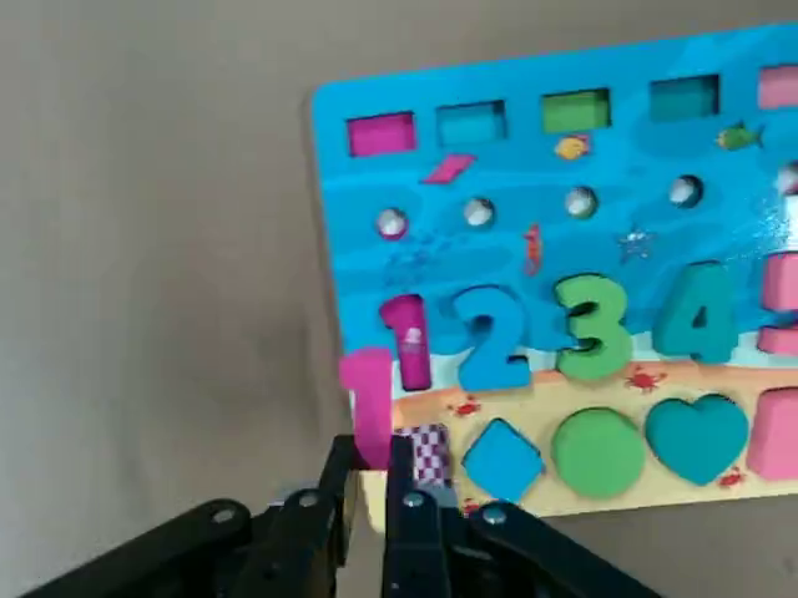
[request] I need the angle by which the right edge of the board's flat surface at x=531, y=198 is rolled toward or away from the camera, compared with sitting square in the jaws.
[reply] 0 degrees
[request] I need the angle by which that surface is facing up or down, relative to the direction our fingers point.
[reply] 1 degree down
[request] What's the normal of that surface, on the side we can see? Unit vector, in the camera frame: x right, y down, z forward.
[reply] (-0.02, 0.12, -0.99)
